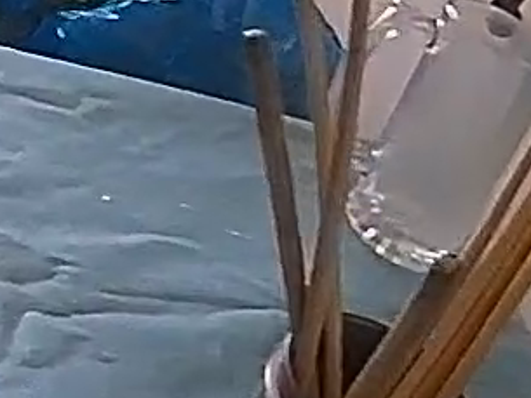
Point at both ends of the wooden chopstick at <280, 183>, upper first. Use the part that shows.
<255, 29> and <300, 338>
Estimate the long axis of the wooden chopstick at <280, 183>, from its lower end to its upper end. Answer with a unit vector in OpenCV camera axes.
[-0.13, -0.84, -0.53]
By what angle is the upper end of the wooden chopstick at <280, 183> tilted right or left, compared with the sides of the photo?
left by 8 deg
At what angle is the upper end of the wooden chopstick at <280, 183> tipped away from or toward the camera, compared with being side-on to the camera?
toward by 32 deg
